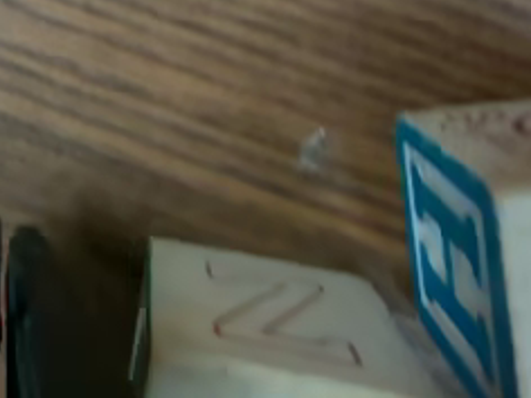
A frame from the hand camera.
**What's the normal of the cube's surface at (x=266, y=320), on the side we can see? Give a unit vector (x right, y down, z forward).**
(0.14, -0.95, -0.29)

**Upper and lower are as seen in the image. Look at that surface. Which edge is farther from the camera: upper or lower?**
Upper

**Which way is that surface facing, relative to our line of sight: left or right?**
Right

